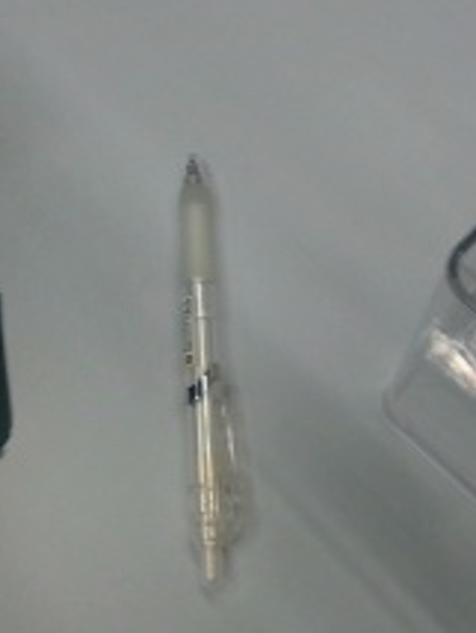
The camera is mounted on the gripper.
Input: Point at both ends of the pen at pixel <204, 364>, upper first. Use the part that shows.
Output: <190, 158> and <219, 586>
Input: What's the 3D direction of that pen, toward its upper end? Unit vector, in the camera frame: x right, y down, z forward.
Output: x=-0.09, y=-0.93, z=0.34
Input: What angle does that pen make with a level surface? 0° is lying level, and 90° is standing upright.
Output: 0 degrees
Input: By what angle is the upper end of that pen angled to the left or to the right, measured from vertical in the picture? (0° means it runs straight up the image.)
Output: left by 4 degrees
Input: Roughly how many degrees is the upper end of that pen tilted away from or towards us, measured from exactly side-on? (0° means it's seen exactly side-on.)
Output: away by 18 degrees
